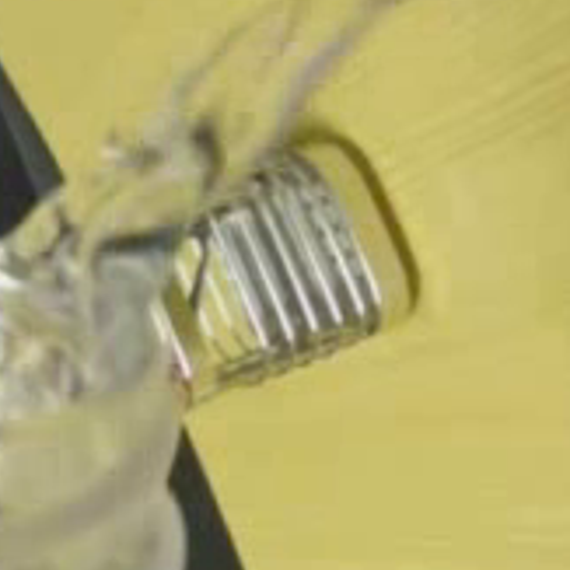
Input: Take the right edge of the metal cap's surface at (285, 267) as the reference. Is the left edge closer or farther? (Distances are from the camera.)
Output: farther
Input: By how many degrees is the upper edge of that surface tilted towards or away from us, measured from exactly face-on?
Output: 10° towards
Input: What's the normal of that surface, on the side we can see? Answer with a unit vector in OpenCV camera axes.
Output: (-0.15, 0.19, -0.97)
